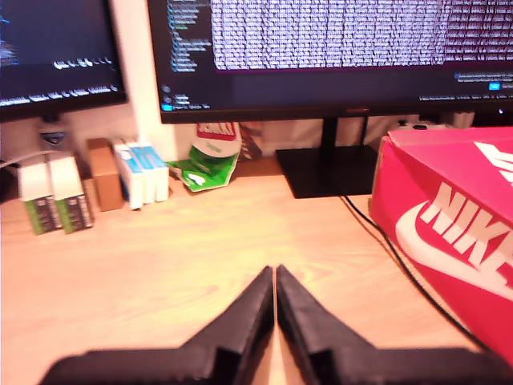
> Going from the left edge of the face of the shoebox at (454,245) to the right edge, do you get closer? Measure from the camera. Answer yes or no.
yes
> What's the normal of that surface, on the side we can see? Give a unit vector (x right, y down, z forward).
x=-0.98, y=0.04, z=-0.20
